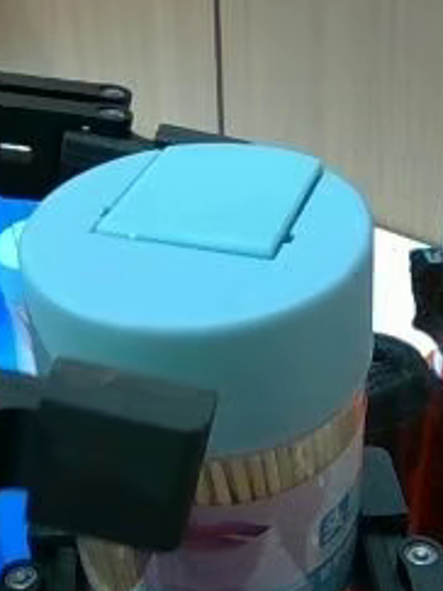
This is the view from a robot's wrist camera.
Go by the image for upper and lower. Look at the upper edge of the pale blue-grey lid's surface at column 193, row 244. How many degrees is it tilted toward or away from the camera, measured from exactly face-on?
Away by 55°.
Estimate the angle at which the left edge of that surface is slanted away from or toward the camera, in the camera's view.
Away by 4°.
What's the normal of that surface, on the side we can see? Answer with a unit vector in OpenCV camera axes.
(-0.02, -0.78, -0.62)
